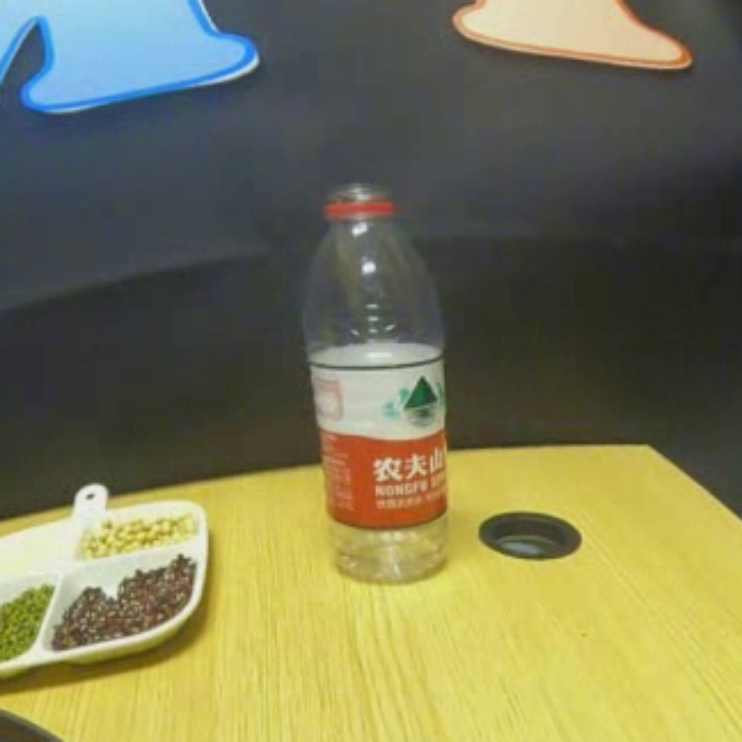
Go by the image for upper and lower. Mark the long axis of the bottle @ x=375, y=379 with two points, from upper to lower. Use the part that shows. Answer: x=348, y=184 and x=392, y=581
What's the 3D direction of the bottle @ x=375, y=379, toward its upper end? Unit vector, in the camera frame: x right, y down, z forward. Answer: [-0.08, -0.99, -0.08]
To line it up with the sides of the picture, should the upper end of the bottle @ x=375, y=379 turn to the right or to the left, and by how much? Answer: turn it right by 6°
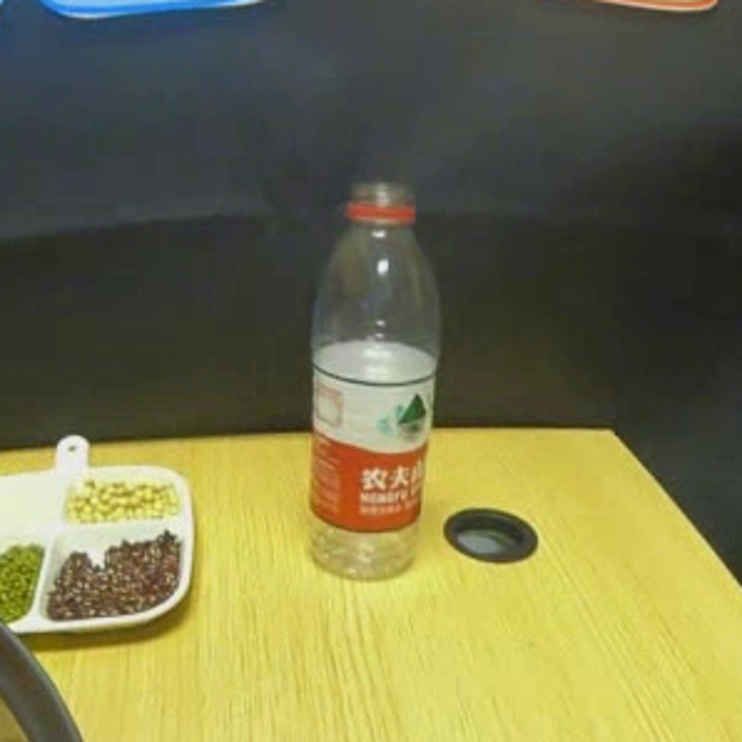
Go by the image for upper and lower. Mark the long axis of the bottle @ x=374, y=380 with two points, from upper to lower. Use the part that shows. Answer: x=378, y=182 and x=360, y=578
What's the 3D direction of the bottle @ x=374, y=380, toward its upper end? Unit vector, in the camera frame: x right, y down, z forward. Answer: [0.05, -0.98, -0.21]
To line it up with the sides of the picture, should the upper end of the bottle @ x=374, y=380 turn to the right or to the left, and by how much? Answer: turn it left by 3°
